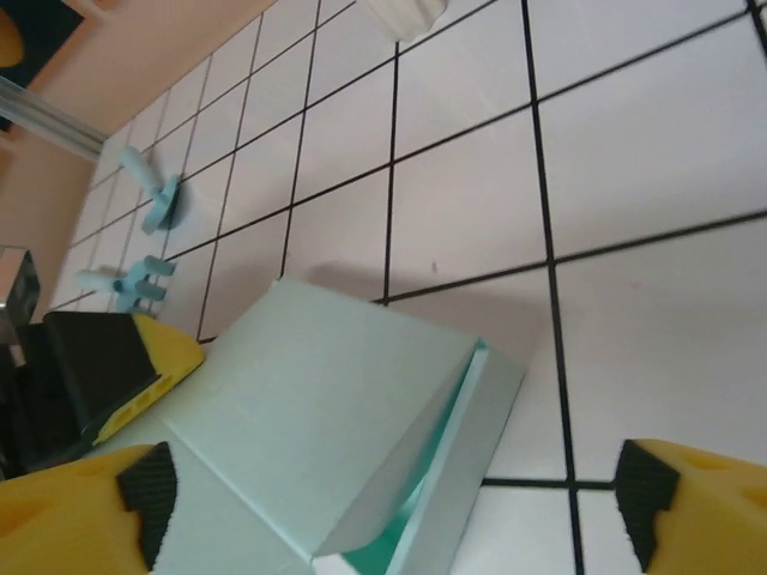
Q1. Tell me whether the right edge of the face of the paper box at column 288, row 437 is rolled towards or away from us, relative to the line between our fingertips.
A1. Towards

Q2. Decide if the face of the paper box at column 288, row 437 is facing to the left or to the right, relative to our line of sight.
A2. Left

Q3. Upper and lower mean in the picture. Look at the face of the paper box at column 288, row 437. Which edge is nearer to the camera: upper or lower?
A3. Lower

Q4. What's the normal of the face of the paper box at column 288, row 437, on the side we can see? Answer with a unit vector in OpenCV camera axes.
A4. (-0.34, -0.73, -0.60)

